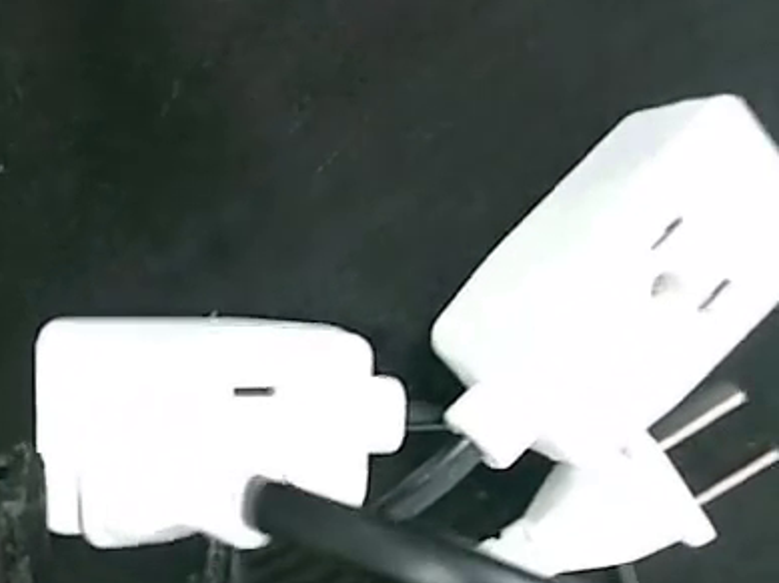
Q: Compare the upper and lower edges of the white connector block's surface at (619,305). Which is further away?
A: the lower edge
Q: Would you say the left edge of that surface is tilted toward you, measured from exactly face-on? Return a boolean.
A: true
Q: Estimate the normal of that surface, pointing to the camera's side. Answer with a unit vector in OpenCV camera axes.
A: [0.28, 0.17, -0.95]
